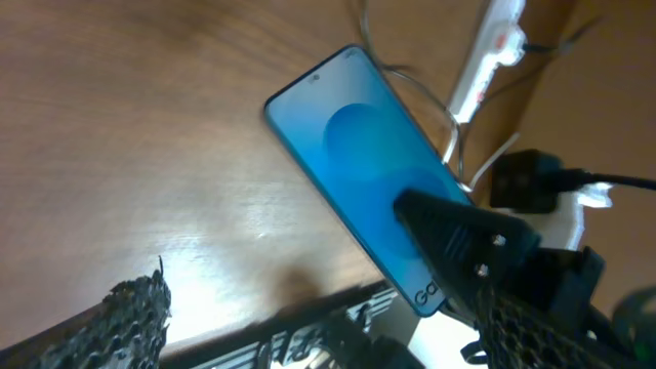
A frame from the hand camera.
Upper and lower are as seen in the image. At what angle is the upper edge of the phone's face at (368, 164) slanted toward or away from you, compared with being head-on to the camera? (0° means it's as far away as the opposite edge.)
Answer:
3° away from me
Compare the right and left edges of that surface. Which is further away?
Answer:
the right edge
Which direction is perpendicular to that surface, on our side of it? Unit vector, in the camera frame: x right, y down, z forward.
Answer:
x=0.27, y=0.00, z=-0.96
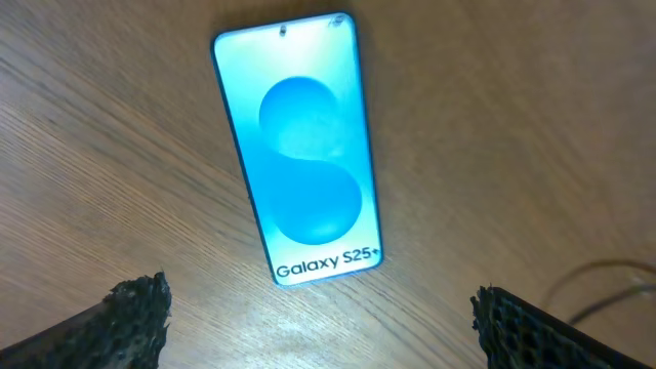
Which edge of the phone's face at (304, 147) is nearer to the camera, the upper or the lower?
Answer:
the upper edge
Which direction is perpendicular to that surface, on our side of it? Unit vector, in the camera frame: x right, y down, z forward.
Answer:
x=0.12, y=0.34, z=-0.93
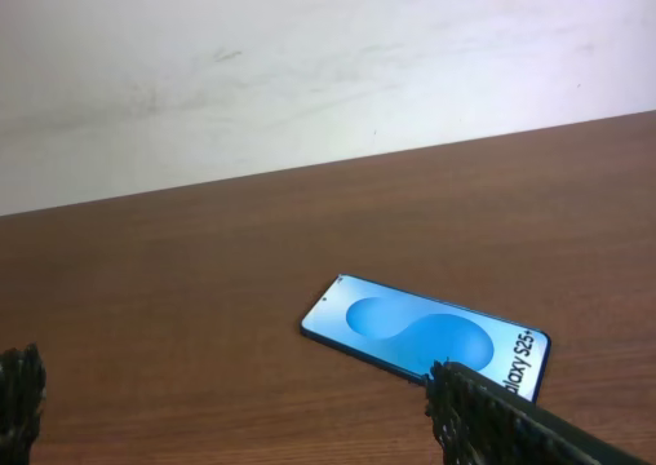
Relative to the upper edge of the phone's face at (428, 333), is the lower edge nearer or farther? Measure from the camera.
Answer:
nearer
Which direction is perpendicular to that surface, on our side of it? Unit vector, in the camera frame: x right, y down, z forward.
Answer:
x=-0.11, y=-0.83, z=-0.55
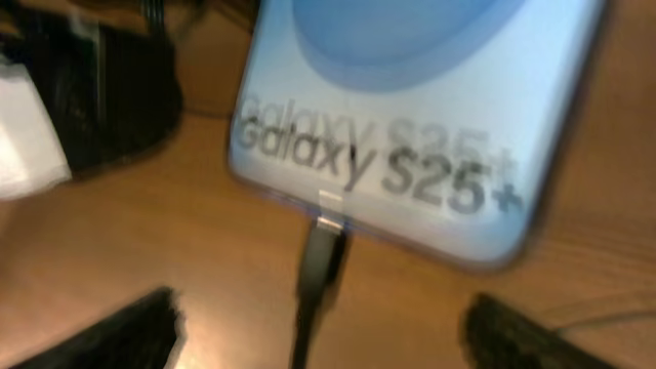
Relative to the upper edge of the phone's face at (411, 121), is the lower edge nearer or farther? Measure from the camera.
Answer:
nearer
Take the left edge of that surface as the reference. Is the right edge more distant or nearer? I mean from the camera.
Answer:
nearer
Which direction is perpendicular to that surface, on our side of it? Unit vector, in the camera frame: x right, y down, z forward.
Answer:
x=-0.53, y=-0.11, z=-0.84
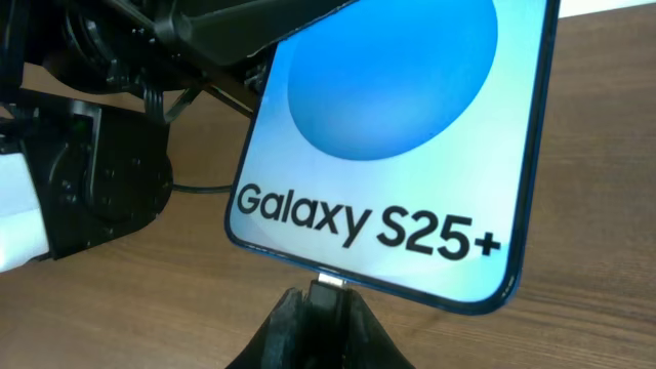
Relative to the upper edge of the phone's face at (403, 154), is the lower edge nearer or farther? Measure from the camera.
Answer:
nearer
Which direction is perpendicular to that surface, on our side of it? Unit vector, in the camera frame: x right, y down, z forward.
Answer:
x=-0.48, y=-0.26, z=-0.84
